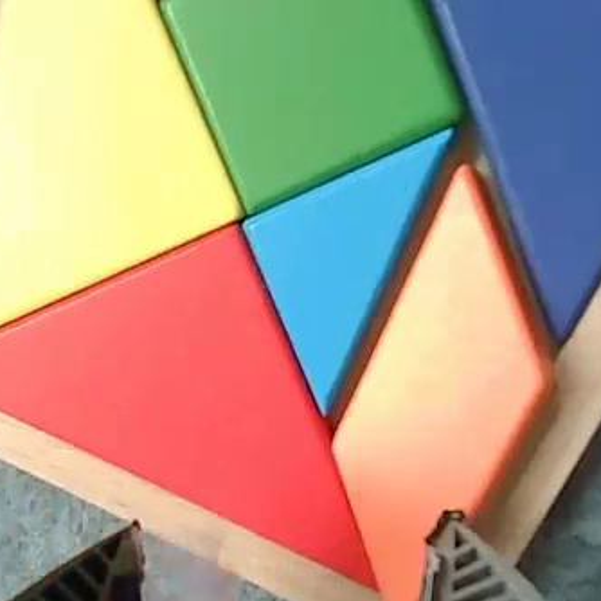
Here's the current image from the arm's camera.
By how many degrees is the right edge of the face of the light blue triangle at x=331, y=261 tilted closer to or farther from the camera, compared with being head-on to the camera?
7 degrees closer to the camera

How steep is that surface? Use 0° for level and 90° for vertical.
1 degree

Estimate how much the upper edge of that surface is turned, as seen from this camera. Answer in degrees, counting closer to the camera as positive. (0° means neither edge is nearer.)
4

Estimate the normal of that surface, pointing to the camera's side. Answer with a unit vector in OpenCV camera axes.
[-0.16, 0.11, -0.98]

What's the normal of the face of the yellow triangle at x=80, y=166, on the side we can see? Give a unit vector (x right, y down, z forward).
[-0.19, 0.11, -0.98]

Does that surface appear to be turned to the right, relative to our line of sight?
no

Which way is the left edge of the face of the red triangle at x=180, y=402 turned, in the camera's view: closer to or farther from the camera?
farther from the camera

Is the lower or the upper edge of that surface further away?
the lower edge

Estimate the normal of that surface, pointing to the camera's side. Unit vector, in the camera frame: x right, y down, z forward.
[-0.18, 0.12, -0.98]

